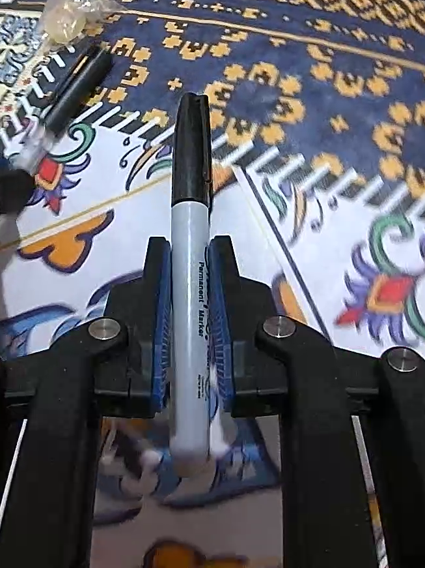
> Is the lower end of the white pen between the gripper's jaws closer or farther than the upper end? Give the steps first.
Ends: lower (189, 475); upper (191, 93)
Axis, upper to lower (right, down, forward): x=0.02, y=0.94, z=-0.33
Result: closer
